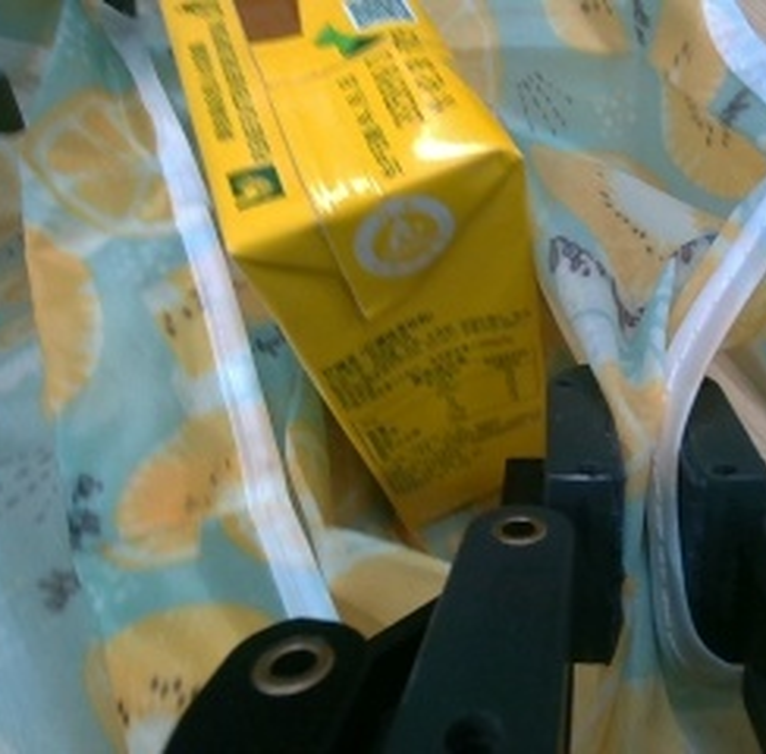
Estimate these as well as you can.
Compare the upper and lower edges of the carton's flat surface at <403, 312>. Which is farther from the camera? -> Lower
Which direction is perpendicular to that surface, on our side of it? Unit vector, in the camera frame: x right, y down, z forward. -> x=0.30, y=0.77, z=-0.56
